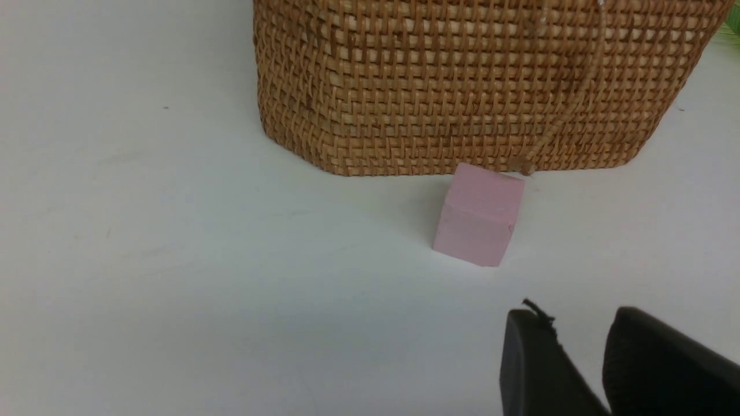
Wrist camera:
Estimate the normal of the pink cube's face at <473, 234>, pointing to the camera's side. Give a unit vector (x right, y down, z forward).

(-0.31, 0.65, -0.70)

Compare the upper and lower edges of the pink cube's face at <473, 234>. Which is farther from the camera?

Lower

